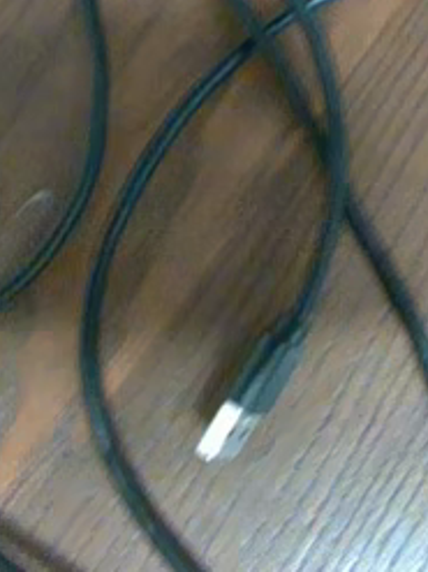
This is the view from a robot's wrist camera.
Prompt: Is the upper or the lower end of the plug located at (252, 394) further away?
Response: The lower end.

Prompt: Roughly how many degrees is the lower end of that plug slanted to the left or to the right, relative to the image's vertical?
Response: To the left by 33 degrees.

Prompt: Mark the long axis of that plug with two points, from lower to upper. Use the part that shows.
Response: (207, 462) and (294, 329)

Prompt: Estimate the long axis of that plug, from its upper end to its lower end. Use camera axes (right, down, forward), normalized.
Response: x=-0.56, y=0.83, z=0.08

